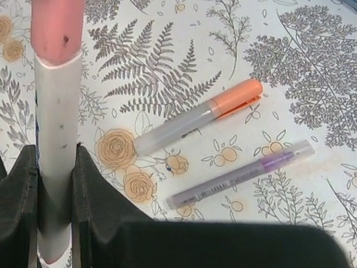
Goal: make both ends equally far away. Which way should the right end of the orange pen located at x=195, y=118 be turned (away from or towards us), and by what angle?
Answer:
Turn it 6° towards us
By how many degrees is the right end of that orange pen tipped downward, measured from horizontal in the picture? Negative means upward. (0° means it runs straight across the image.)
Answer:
-26
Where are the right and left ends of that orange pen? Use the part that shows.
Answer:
x=262, y=85 and x=135, y=148
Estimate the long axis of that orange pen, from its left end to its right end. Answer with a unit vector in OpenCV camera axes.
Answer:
x=0.89, y=-0.46, z=0.05
